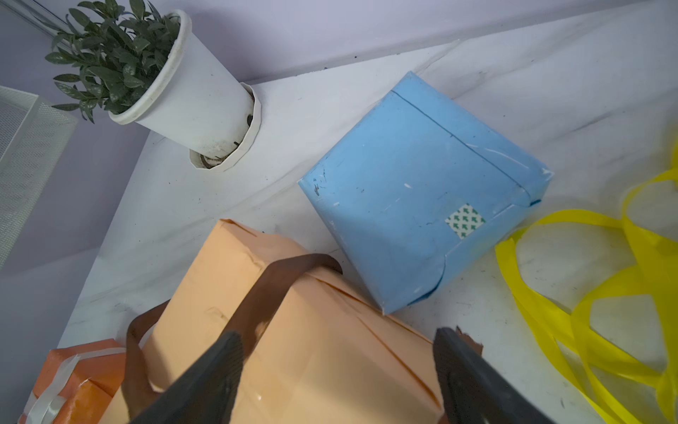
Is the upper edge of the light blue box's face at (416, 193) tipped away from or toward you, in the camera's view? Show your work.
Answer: Normal (right, down, forward): [-0.43, -0.29, -0.86]
Result: Away.
